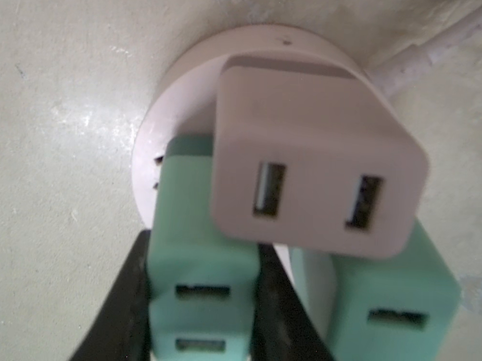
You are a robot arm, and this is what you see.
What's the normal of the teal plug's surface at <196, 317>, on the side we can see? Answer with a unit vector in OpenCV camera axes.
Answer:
(0.07, 0.61, -0.79)
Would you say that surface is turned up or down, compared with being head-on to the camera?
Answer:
Down
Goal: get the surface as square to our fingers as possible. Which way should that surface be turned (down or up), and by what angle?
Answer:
Turn it down by 7 degrees
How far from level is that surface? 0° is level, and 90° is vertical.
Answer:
4 degrees
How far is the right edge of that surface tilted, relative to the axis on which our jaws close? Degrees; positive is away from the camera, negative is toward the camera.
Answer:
-3
